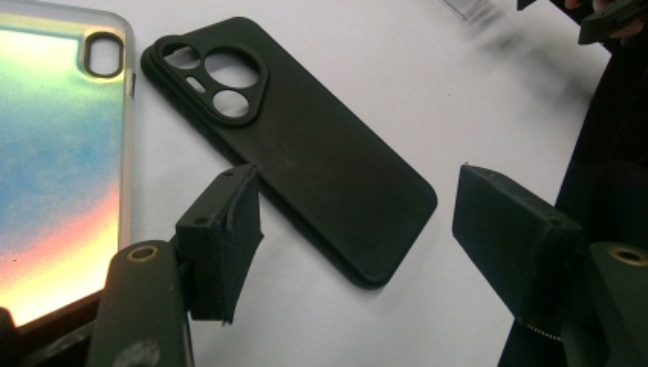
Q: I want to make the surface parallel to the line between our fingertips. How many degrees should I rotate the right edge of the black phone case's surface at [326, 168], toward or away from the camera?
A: Turn it 20° toward the camera
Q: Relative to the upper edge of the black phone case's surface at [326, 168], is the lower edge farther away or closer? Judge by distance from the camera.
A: Closer
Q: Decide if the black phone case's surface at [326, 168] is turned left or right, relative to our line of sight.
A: Right
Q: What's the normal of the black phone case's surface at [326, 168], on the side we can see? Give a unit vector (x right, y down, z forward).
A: x=0.35, y=-0.45, z=-0.82
